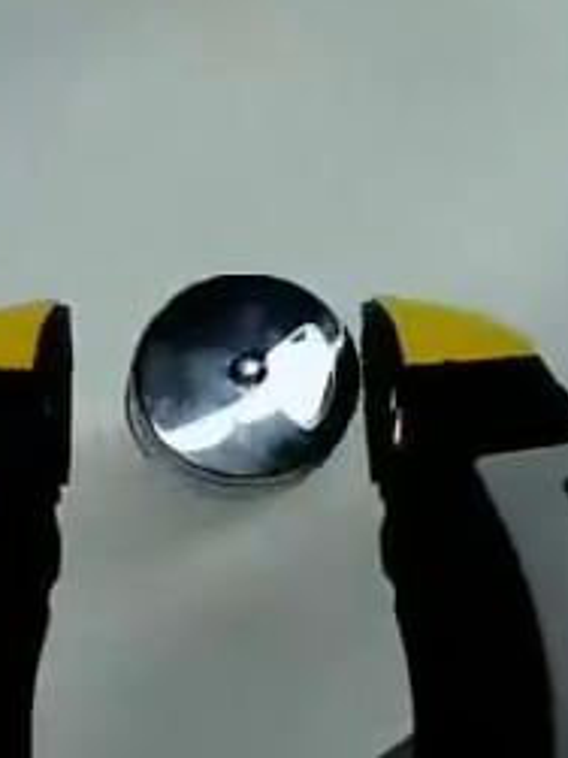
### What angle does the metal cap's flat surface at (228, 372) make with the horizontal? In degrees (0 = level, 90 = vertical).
7 deg.

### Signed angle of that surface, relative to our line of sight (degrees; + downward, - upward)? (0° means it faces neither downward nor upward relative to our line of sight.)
-21

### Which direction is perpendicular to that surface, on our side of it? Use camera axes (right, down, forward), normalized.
[0.08, -0.35, -0.93]

